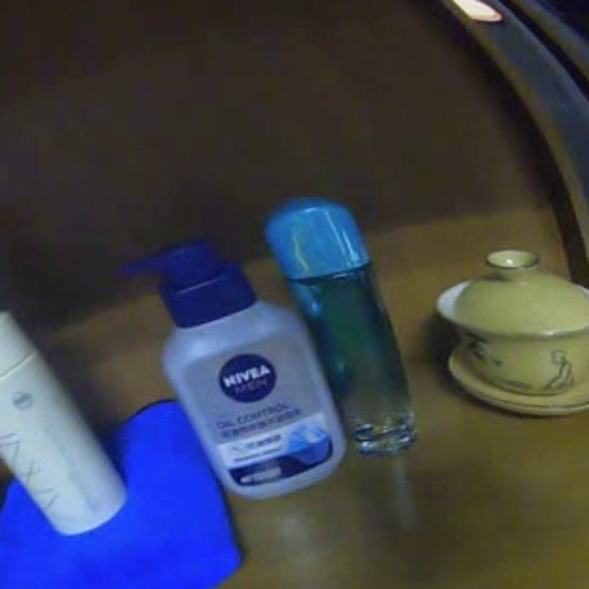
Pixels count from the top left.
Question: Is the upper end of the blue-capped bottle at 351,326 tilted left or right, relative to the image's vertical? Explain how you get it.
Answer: Ends: upper 298,202; lower 389,456
Result: Left

